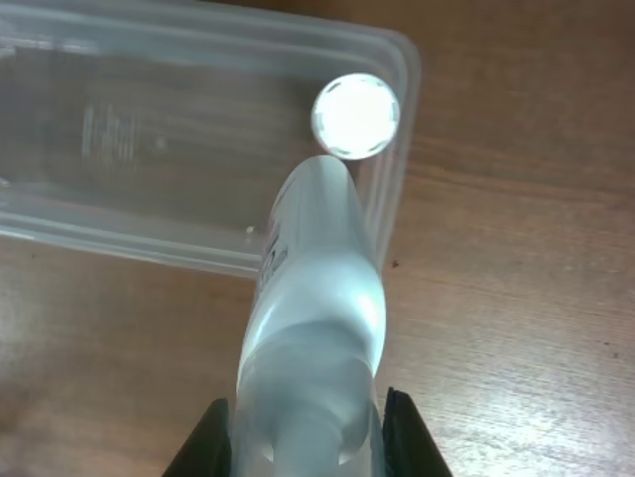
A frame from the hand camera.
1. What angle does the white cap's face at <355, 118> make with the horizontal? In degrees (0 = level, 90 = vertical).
3 degrees
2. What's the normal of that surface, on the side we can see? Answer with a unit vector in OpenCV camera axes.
(0.03, 0.11, -0.99)
